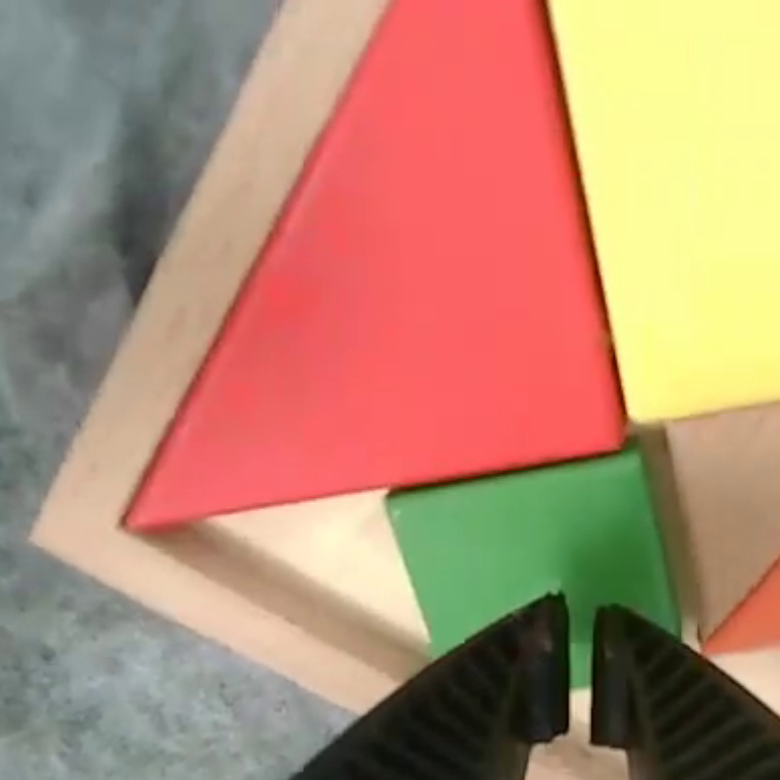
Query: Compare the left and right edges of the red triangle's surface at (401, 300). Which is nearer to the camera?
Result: right
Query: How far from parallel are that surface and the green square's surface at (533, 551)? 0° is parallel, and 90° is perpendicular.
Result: 5 degrees
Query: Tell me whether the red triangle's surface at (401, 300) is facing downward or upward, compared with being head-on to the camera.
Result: down
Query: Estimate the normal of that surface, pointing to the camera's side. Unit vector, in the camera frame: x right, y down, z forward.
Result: x=-0.28, y=0.31, z=-0.91
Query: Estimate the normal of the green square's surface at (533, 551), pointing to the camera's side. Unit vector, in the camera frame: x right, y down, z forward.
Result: x=-0.26, y=0.39, z=-0.88
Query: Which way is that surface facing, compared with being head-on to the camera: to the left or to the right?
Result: left
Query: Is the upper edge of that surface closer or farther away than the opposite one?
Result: closer
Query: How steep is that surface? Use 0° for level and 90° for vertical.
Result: 4 degrees
